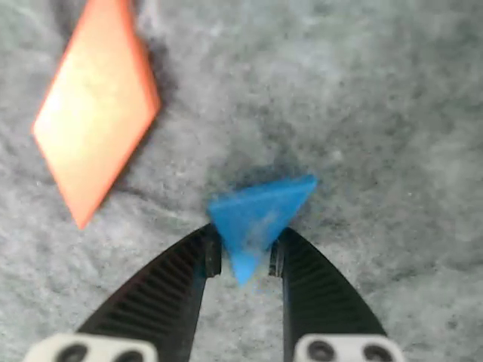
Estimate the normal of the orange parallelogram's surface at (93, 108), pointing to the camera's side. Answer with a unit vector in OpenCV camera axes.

x=-0.08, y=0.46, z=-0.88

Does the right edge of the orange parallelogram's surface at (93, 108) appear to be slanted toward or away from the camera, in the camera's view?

toward the camera

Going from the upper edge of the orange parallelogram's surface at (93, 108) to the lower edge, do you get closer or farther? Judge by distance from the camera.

farther

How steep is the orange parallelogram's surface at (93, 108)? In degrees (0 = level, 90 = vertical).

2 degrees

